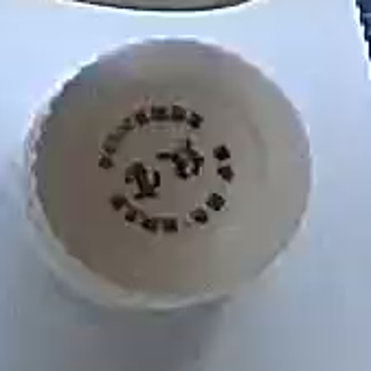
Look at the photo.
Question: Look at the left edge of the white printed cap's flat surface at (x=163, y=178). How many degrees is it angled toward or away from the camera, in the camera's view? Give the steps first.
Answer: Normal (right, down, forward): x=0.21, y=-0.10, z=-0.97
Result: 12° toward

